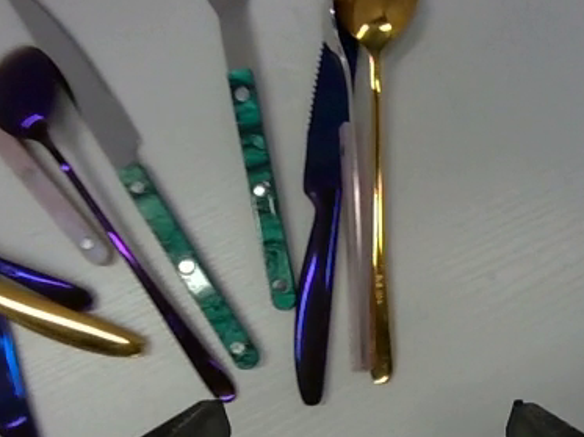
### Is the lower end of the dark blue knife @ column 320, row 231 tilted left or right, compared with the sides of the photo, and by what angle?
4° left.

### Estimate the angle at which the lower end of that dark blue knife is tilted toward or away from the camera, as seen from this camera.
8° toward.

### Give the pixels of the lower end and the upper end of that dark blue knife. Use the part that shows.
column 308, row 404 and column 334, row 45

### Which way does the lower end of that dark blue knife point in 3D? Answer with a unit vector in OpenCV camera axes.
(-0.08, 0.99, -0.15)

